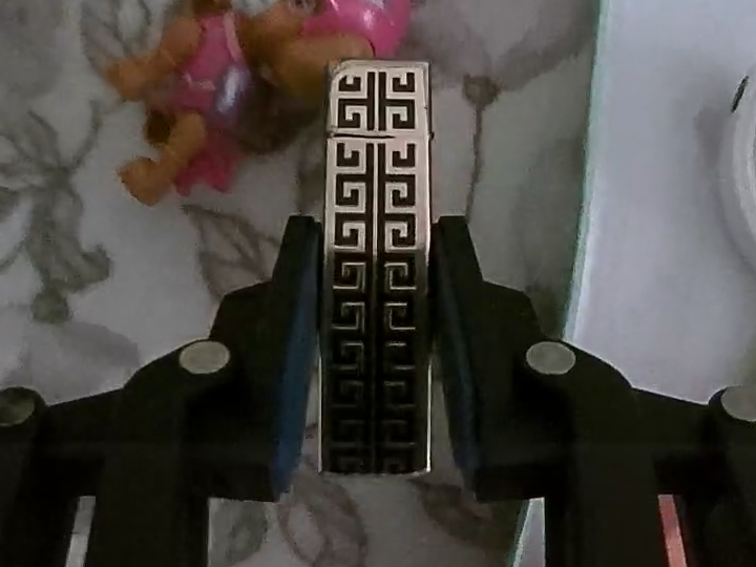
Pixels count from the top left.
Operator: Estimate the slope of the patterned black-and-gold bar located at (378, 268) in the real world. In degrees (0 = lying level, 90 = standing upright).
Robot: 2°
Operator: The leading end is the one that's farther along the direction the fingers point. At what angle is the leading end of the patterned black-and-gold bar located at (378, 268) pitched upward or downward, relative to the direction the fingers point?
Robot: Up by 54°
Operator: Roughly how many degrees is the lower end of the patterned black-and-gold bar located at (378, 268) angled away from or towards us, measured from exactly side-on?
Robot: Towards by 3°
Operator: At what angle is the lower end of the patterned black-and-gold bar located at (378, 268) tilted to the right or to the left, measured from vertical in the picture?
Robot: Left by 2°
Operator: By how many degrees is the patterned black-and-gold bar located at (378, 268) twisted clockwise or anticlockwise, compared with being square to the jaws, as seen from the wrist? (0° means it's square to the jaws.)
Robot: Clockwise by 2°
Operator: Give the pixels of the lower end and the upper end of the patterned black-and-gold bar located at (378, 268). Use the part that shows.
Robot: (371, 474) and (384, 61)
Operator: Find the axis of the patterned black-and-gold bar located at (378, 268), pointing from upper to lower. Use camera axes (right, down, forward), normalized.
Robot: x=-0.03, y=1.00, z=-0.03
